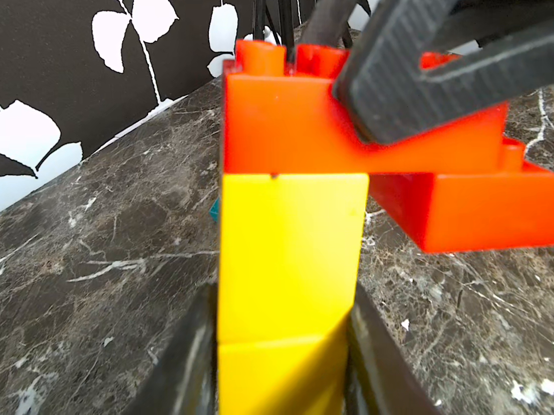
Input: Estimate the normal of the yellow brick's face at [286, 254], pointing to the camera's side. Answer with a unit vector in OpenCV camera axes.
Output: x=0.12, y=0.42, z=-0.90
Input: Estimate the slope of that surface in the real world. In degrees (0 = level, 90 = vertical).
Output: 66°
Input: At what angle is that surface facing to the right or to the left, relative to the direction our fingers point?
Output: Right by 7°
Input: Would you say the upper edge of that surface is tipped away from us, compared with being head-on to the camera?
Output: Nope
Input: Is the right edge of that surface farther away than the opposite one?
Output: Yep
